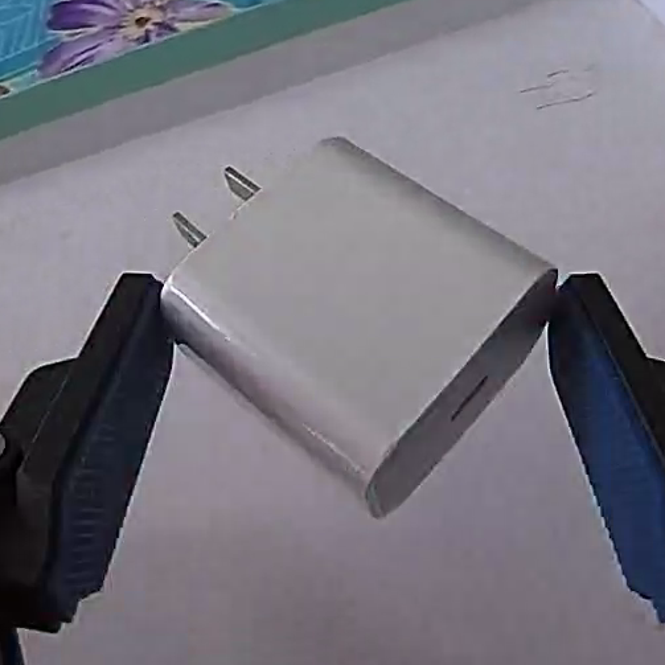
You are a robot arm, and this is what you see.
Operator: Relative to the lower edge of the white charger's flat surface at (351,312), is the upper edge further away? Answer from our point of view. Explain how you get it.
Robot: Normal (right, down, forward): (-0.17, -0.30, -0.94)
Result: yes
